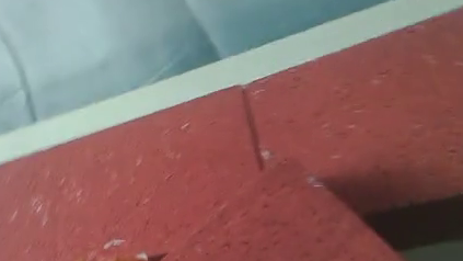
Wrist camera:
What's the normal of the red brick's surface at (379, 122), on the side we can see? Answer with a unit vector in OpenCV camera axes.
x=-0.32, y=-0.58, z=-0.75
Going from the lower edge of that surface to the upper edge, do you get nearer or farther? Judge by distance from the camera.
farther
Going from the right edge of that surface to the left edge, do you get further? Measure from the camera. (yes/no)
yes
